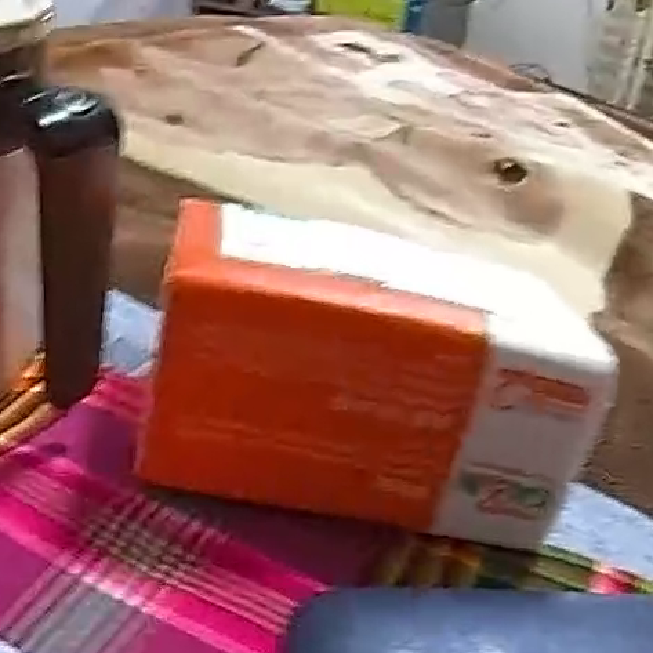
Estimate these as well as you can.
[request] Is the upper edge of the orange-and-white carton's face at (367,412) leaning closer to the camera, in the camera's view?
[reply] yes
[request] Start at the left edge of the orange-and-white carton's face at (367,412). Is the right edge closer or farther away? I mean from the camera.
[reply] farther away
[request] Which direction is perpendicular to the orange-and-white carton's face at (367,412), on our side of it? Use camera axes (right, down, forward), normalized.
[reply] [0.09, 0.35, -0.93]
